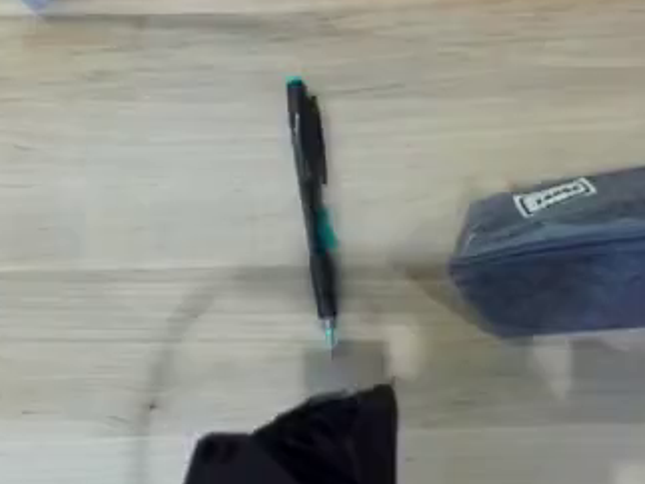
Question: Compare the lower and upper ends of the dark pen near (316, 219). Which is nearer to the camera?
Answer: Lower

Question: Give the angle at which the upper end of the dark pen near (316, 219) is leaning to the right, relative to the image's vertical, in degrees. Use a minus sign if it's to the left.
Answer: -6

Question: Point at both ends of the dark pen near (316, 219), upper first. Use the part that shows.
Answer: (300, 78) and (331, 351)

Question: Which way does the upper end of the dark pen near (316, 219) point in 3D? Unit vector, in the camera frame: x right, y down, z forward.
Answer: [-0.10, -0.99, 0.11]

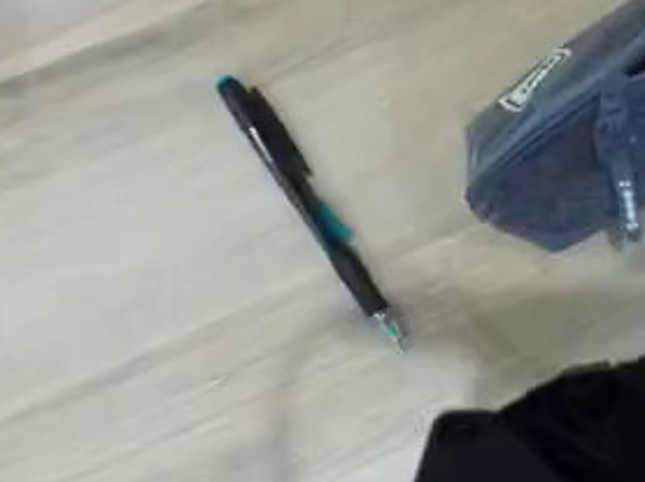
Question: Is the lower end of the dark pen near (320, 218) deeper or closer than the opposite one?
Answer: Closer

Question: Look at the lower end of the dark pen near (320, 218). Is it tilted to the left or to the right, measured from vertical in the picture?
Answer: Right

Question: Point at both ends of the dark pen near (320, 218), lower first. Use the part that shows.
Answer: (402, 349) and (229, 74)

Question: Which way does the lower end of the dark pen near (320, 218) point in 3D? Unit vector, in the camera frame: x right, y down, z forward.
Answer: [0.49, 0.85, -0.19]

